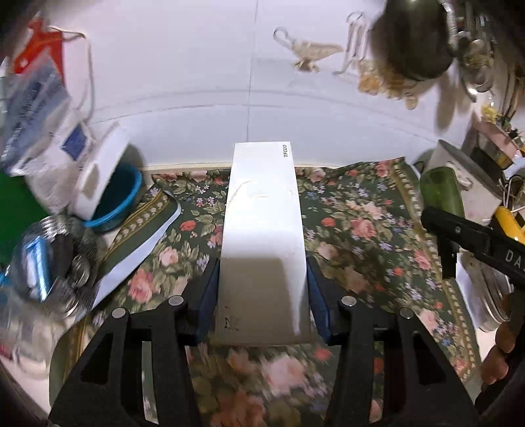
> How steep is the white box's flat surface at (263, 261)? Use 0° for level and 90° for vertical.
13 degrees
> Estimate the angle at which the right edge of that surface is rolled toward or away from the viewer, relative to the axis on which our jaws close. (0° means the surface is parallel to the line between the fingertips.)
0 degrees
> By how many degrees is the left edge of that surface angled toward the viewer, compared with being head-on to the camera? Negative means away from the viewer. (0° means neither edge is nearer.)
1
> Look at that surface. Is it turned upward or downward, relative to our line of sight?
Up
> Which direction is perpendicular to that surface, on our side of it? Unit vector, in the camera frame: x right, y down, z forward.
(0.01, -0.53, -0.85)
